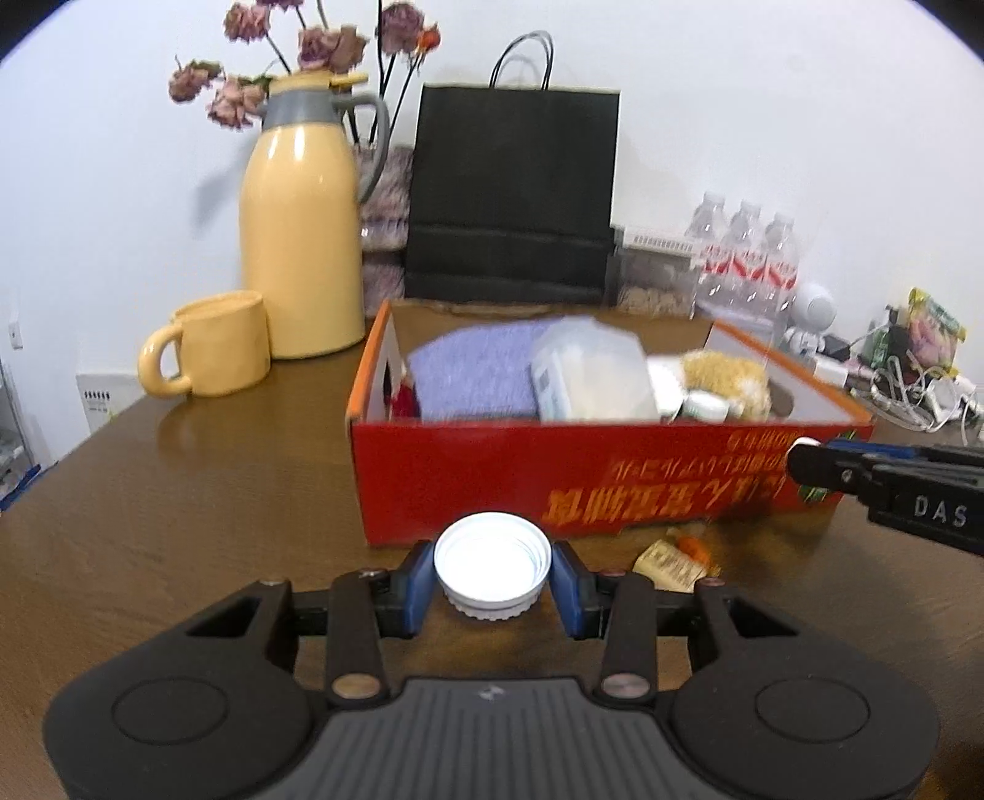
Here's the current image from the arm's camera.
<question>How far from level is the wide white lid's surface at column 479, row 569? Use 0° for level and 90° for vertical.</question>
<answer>12°</answer>
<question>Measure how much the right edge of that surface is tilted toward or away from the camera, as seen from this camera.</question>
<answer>3° toward</answer>
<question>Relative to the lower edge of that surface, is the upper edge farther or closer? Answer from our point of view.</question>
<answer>Farther</answer>
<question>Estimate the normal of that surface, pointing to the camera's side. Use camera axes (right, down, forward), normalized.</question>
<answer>x=-0.03, y=-0.81, z=-0.59</answer>
